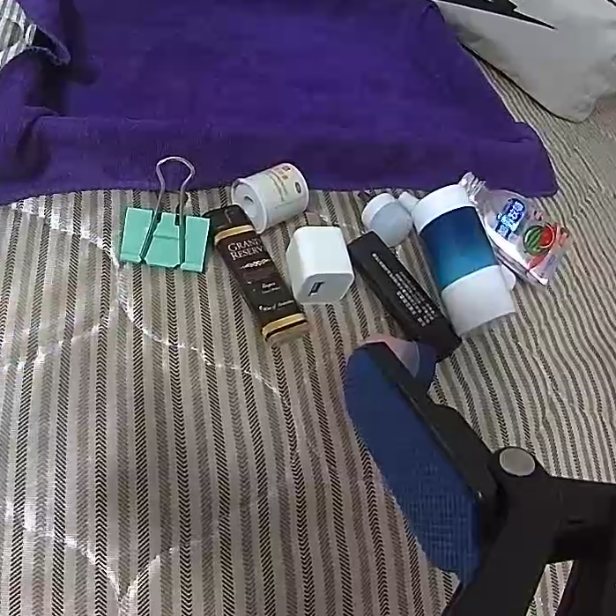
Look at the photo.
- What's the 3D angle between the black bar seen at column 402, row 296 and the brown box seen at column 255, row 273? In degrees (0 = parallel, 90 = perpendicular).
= 6 degrees
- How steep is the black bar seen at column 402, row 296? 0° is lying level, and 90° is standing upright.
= 1 degree
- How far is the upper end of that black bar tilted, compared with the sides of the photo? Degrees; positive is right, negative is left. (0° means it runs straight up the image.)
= -38
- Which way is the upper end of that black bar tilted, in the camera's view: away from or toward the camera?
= Away
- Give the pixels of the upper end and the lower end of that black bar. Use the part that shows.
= column 354, row 237 and column 448, row 356
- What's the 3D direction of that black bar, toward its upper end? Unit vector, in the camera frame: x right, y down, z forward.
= [-0.57, -0.77, 0.29]
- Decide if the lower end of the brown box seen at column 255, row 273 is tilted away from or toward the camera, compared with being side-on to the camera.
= Toward
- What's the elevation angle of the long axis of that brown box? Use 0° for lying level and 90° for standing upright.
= 1 degree
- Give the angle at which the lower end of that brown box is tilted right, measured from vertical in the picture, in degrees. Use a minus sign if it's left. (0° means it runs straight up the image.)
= 28
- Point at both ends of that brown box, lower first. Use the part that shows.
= column 291, row 341 and column 218, row 206
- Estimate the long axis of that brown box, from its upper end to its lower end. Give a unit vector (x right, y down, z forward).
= [0.47, 0.82, -0.33]
